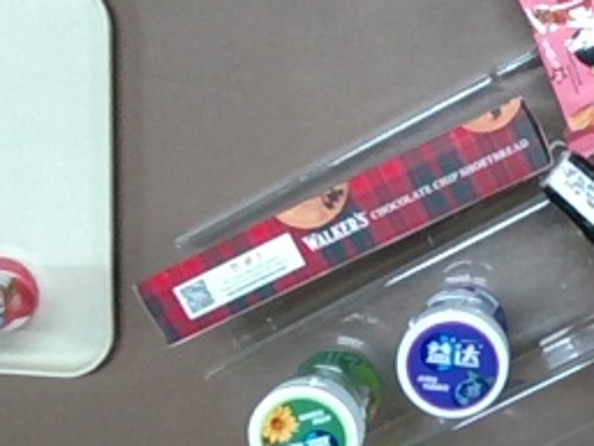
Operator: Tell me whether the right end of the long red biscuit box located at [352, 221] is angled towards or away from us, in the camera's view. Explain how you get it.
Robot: Ends: right [539, 129]; left [153, 318]
Axis, left to right (right, down, forward): x=0.86, y=-0.44, z=-0.27
Result: towards
